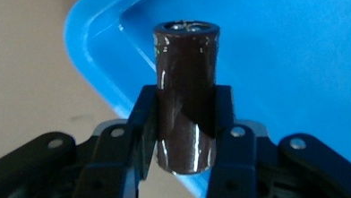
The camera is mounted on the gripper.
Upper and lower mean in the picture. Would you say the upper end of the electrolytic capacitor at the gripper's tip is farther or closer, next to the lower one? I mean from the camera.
closer
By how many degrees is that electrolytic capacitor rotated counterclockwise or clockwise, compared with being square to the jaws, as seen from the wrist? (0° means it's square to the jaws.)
1 degree counterclockwise
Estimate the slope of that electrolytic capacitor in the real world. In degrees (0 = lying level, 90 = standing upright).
15 degrees
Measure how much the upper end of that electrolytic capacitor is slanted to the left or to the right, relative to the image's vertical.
3 degrees to the left
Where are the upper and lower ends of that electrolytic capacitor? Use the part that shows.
(182, 20) and (190, 175)
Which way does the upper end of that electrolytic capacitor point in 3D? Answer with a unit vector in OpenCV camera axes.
(-0.06, -0.92, -0.39)
